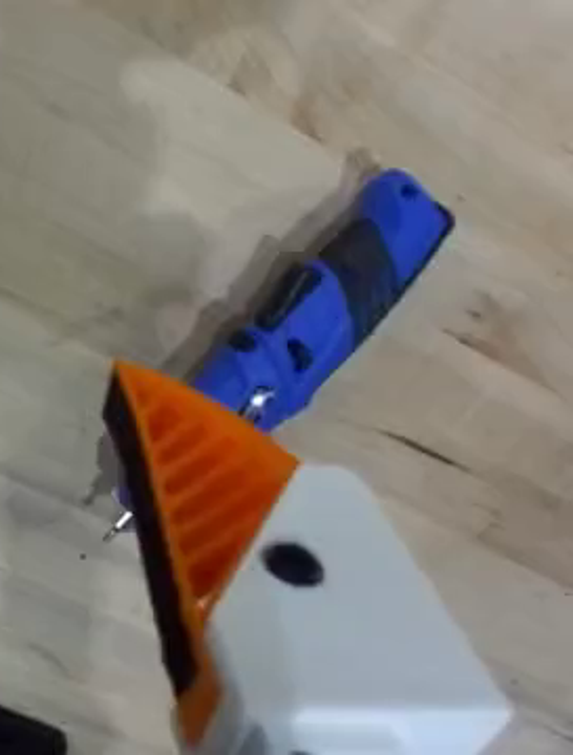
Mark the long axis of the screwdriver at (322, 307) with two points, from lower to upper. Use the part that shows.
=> (224, 410) and (434, 189)
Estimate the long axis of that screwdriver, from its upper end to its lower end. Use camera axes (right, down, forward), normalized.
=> [-0.66, 0.75, 0.01]
